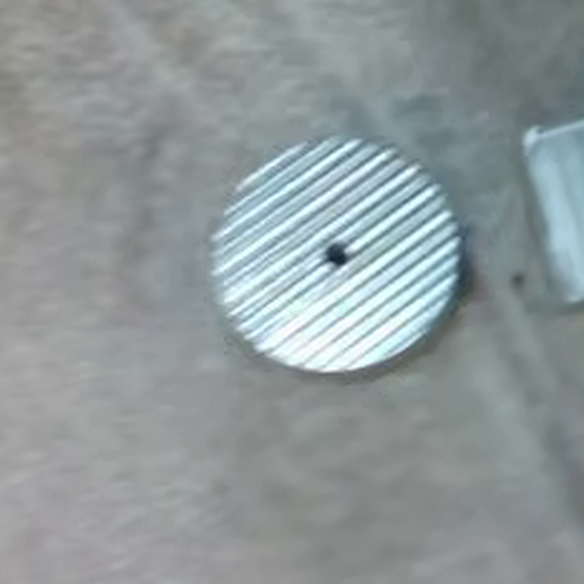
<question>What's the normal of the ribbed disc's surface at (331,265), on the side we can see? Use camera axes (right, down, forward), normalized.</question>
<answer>[-0.14, -0.15, -0.98]</answer>
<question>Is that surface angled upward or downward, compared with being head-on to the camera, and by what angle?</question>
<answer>Up by 9 degrees</answer>
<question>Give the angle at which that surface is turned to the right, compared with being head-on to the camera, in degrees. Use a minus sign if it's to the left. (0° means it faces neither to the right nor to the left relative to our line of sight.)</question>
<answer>-7</answer>
